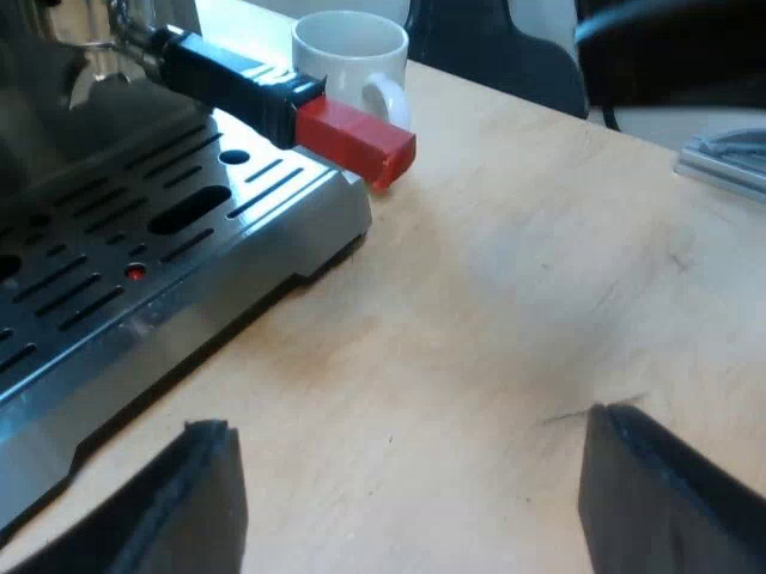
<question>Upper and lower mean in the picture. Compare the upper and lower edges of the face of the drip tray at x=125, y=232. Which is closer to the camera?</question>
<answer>the lower edge</answer>
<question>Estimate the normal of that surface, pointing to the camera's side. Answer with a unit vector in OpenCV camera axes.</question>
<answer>(0.08, -0.75, -0.66)</answer>
